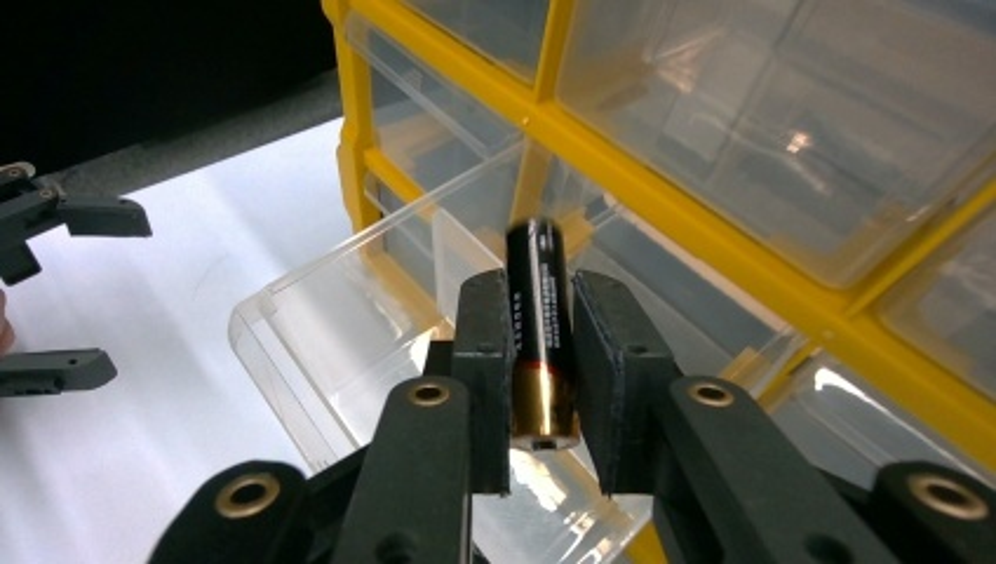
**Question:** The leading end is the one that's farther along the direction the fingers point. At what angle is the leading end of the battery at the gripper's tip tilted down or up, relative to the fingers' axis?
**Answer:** 45° up

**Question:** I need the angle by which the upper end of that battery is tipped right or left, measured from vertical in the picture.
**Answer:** 2° left

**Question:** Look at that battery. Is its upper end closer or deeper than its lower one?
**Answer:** Deeper

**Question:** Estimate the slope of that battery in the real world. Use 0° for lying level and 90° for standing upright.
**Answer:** 11°

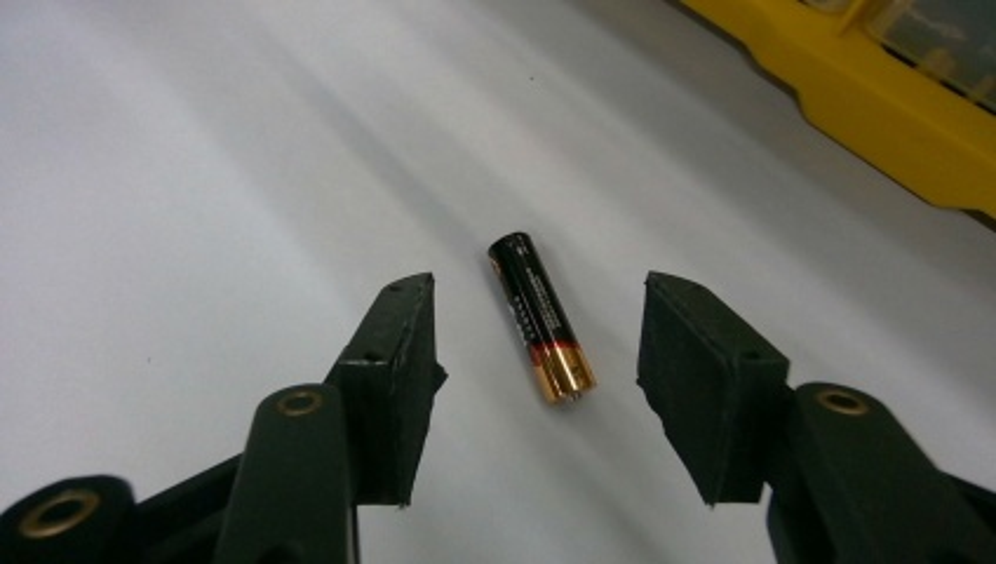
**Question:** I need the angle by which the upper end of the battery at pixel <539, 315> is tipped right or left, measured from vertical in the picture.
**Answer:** 22° left

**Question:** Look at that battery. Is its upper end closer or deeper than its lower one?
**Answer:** Deeper

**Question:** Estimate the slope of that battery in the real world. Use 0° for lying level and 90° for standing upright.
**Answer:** 5°

